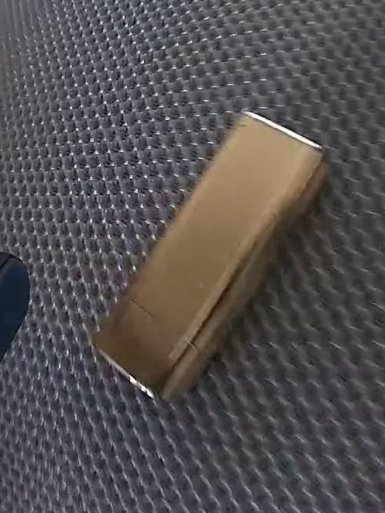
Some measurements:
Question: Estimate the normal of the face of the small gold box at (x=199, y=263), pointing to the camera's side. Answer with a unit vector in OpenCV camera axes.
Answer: x=-0.35, y=-0.13, z=-0.93

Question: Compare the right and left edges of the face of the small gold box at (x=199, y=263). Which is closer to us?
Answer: right

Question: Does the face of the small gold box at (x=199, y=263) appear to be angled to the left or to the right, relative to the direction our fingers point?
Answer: left

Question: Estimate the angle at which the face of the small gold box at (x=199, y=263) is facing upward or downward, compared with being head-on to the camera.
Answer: up by 7 degrees

